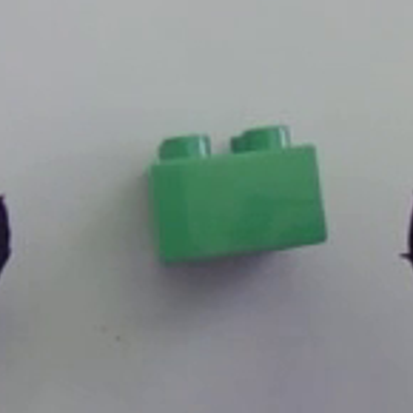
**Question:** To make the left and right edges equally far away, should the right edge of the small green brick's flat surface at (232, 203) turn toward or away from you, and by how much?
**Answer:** Turn it toward me by 7°

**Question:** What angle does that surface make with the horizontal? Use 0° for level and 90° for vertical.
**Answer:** 3°

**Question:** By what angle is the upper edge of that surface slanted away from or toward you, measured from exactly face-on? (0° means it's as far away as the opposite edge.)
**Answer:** Toward by 3°

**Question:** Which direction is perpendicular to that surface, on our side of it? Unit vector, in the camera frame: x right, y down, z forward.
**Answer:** [0.08, 0.06, -0.99]

